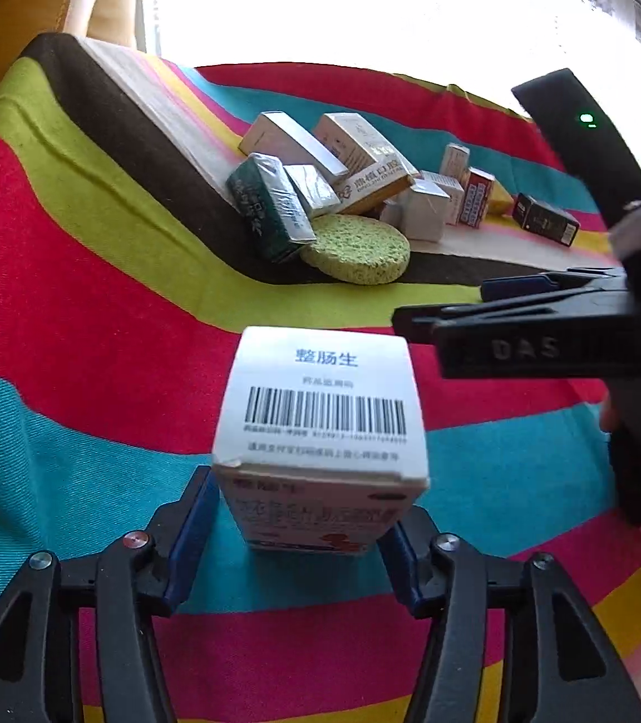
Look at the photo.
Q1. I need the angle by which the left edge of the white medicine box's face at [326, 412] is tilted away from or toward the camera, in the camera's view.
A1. 7 deg toward.

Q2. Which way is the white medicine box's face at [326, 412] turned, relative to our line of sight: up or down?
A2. Up.

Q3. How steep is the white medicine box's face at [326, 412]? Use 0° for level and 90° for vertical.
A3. 4 deg.

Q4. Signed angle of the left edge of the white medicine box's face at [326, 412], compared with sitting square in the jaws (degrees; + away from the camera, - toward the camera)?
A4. 0

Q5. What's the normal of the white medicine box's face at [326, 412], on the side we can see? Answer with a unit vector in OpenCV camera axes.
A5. x=0.08, y=-0.61, z=-0.79

